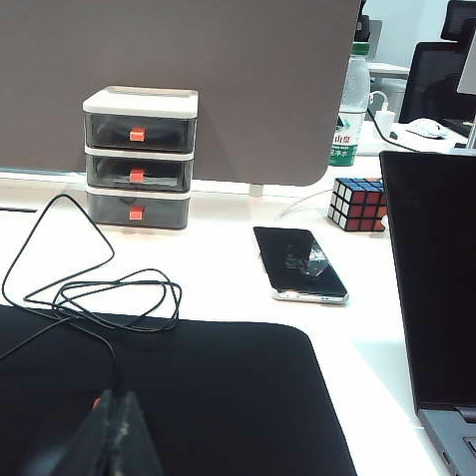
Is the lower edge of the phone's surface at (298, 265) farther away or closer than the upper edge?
closer
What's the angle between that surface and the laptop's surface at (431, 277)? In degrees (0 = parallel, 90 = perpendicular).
58 degrees
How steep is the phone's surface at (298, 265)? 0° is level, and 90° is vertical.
1 degree
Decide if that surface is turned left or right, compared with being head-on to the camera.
right
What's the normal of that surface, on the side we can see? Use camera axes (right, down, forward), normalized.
(0.11, -0.90, -0.42)
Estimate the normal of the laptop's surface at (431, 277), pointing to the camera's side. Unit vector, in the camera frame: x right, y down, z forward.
(0.05, -0.11, -0.99)
